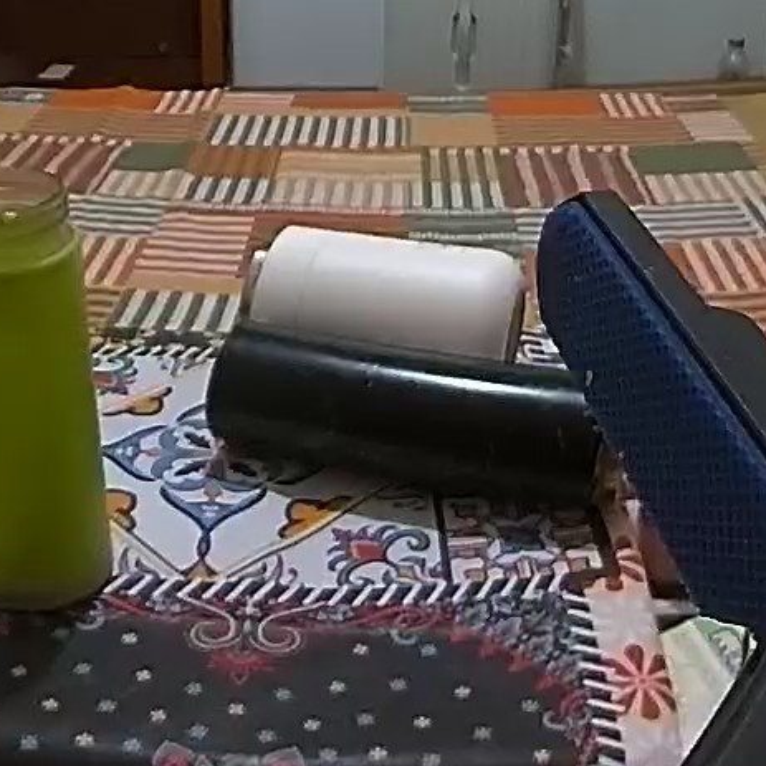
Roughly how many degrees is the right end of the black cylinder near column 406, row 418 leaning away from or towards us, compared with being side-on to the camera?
11 degrees towards.
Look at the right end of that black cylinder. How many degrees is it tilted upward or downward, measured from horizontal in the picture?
11 degrees down.
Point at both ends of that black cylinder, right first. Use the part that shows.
column 601, row 451 and column 211, row 372
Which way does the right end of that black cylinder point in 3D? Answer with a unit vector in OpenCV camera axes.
x=0.95, y=0.22, z=-0.22
